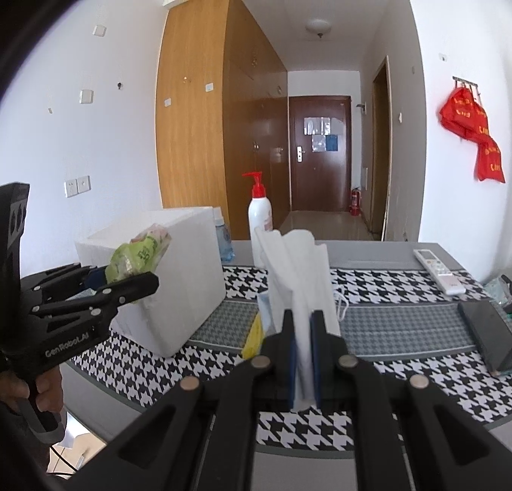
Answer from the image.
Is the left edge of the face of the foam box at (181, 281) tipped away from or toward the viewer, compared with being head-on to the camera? Toward.
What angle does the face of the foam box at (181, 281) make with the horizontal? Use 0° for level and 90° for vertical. 90°.
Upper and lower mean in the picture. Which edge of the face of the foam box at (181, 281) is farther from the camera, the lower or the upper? Lower.
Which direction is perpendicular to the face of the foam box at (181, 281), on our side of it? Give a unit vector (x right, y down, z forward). (0.90, 0.07, -0.43)
